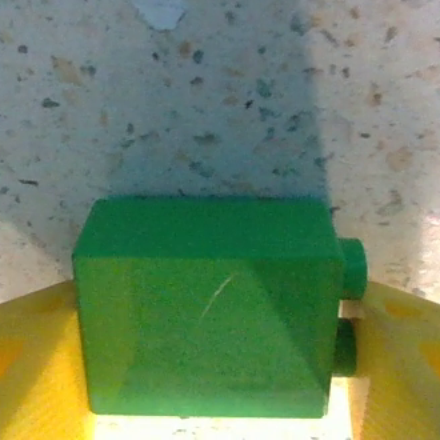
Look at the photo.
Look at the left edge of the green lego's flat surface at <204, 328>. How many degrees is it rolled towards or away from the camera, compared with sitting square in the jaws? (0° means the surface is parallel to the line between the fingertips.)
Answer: towards by 1°
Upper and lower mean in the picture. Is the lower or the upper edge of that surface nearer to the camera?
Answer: upper
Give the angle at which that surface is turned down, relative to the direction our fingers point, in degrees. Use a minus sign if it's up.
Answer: -8
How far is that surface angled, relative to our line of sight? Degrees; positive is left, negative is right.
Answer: 2
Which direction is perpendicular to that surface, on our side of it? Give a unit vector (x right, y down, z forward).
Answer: [0.00, 0.50, -0.87]
